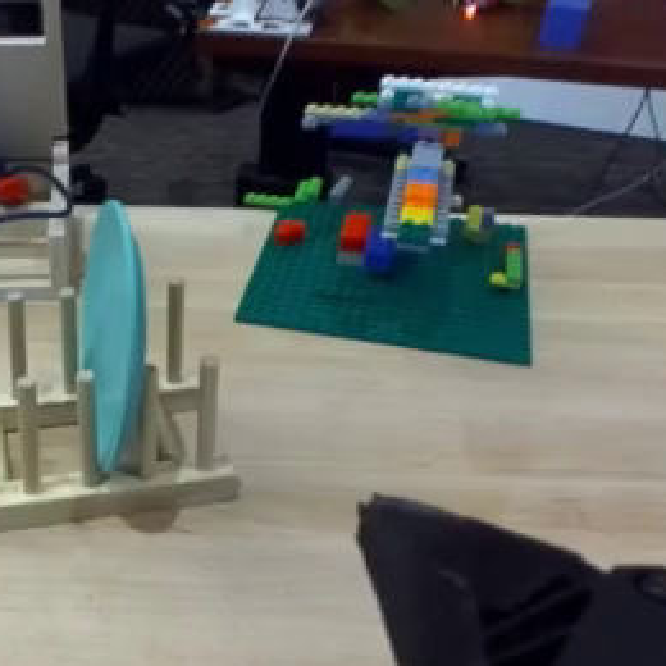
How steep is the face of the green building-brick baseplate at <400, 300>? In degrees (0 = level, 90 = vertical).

1°

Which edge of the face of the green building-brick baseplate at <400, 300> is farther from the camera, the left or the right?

right

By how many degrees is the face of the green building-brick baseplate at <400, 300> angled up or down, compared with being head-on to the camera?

up by 59°

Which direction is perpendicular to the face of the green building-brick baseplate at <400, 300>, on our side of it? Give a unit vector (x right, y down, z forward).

(0.11, -0.83, -0.55)

